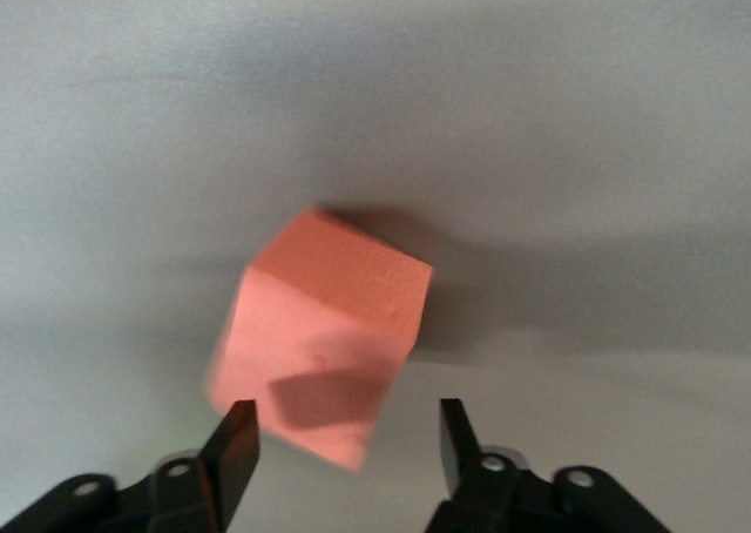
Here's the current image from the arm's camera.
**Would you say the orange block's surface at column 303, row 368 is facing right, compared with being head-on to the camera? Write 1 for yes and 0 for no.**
0

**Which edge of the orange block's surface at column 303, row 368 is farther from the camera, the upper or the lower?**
Lower.

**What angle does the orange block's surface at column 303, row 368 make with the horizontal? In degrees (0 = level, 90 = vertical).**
6 deg.

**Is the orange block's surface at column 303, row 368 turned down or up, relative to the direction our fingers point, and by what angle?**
17 deg down.

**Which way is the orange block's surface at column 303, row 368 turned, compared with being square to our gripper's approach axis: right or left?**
Left.

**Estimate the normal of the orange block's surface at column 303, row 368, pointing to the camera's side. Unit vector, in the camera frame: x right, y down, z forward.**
(-0.31, 0.40, -0.86)

